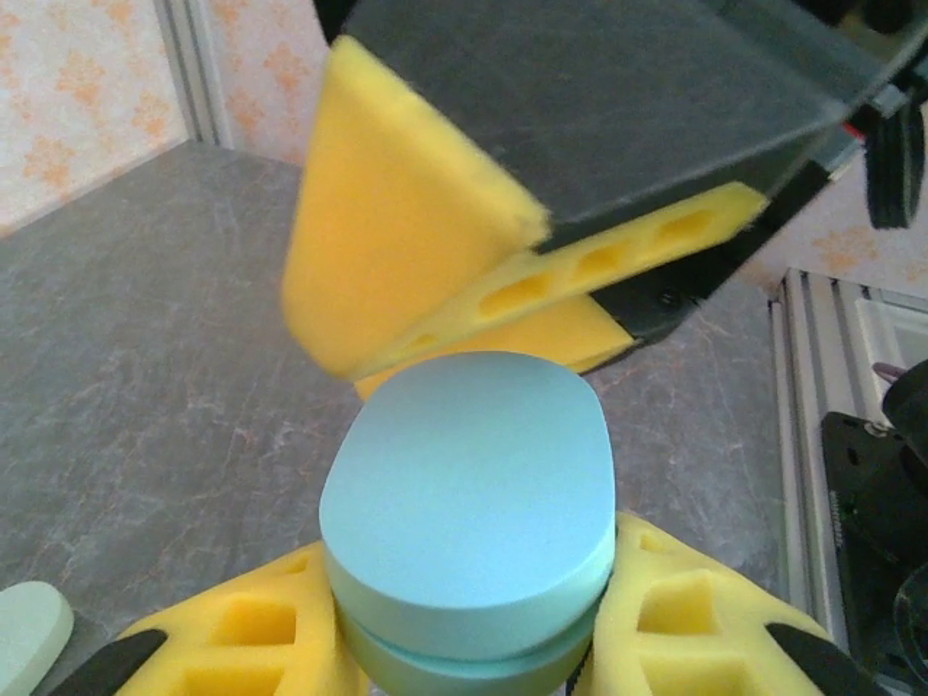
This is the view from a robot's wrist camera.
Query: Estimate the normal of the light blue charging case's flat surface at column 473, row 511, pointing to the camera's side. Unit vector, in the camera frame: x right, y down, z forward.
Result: [-0.03, -0.83, -0.56]
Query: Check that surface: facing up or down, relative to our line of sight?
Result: up
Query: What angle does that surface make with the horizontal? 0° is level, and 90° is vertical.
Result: 11 degrees
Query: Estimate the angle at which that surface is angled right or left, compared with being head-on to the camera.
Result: left by 1 degree
